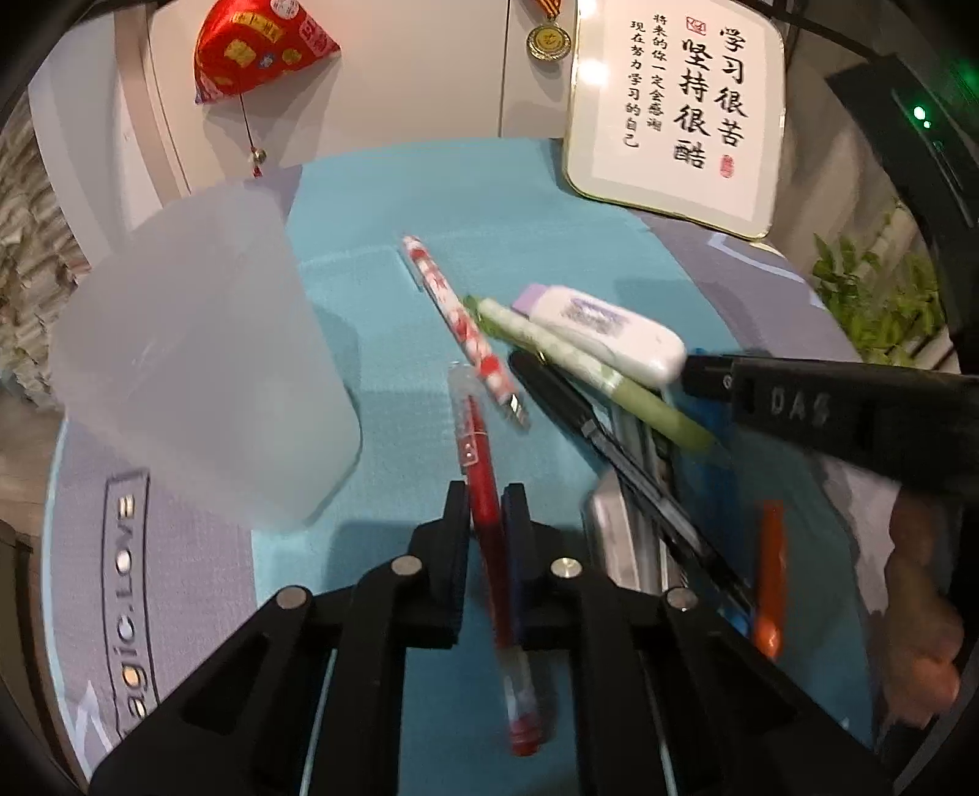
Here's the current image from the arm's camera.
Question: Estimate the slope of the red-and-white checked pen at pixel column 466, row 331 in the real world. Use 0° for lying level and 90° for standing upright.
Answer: 0 degrees

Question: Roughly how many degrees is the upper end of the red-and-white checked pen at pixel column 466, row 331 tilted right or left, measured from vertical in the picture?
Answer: left by 33 degrees

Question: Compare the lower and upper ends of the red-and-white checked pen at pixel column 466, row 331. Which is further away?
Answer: upper

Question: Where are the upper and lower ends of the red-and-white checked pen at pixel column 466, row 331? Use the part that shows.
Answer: column 405, row 237 and column 526, row 426

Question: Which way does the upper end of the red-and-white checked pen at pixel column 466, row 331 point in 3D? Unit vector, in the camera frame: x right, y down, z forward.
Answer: (-0.46, -0.76, 0.45)

